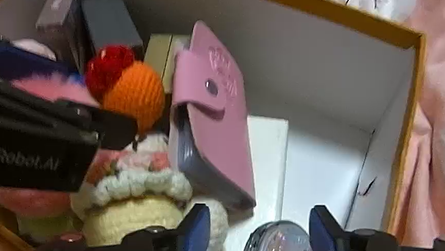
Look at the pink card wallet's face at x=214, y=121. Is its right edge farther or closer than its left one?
farther
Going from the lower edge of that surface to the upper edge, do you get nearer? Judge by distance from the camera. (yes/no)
no
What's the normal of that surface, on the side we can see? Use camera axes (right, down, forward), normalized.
x=0.85, y=-0.31, z=-0.44
